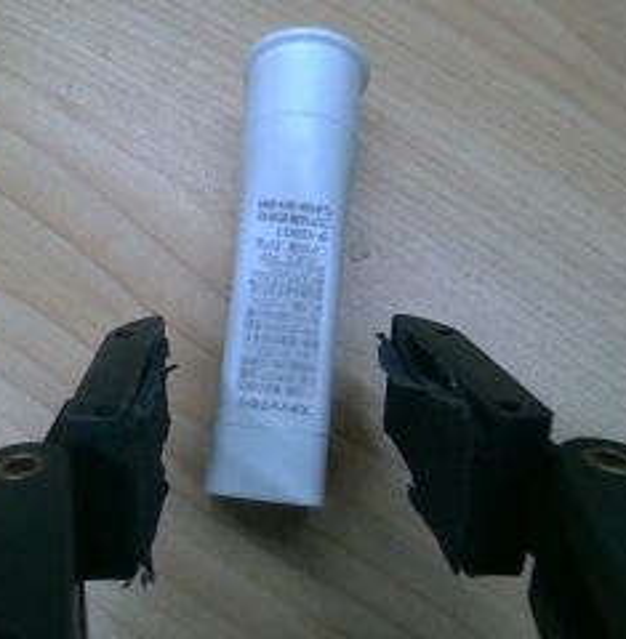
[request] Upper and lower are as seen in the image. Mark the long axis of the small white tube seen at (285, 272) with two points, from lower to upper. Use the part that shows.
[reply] (260, 501) and (311, 27)
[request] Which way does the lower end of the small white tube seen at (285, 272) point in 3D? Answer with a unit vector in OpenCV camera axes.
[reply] (-0.09, 0.96, -0.25)
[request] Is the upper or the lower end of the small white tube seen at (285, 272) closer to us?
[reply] Lower.
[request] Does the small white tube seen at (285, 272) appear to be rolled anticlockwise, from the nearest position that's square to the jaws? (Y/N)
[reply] N
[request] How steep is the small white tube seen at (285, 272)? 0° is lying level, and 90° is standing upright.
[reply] 2 degrees.
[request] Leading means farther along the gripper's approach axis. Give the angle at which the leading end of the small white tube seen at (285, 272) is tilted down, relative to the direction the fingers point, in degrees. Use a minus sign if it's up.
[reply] -59
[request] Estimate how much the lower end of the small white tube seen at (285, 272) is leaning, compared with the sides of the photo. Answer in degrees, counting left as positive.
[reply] 6
